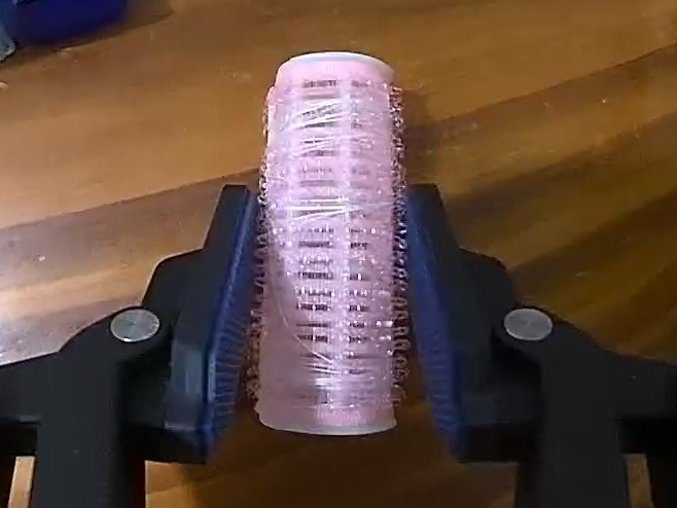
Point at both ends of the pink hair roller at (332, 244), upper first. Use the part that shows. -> (331, 53) and (333, 434)
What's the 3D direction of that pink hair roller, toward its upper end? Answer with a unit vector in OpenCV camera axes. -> (-0.01, -1.00, 0.09)
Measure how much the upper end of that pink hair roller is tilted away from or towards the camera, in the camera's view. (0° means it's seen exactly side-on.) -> 6 degrees away
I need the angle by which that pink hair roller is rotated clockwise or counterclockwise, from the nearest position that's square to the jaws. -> 0 degrees
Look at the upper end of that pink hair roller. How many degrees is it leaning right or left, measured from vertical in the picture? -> 0 degrees
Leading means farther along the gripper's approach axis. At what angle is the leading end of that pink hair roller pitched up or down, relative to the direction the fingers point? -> 51 degrees up
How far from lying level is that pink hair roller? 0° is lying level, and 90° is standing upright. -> 1 degree
